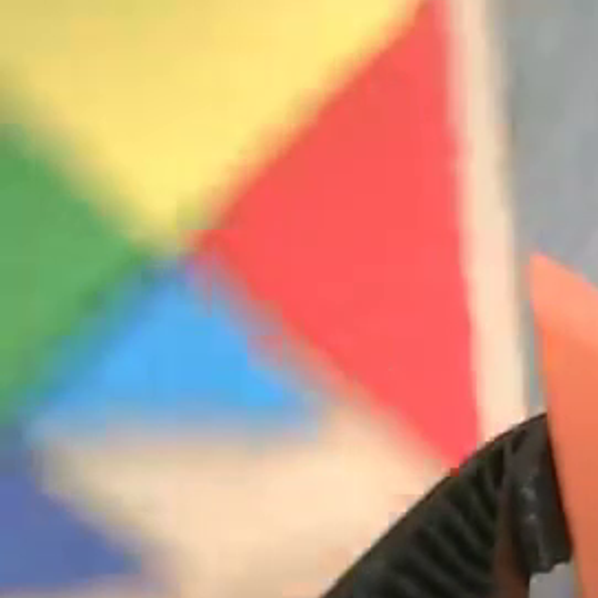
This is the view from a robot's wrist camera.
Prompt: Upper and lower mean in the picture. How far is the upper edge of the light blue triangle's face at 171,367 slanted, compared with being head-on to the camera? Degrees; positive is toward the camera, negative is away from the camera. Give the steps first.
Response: Normal (right, down, forward): [0.21, -0.06, -0.98]
Result: 0

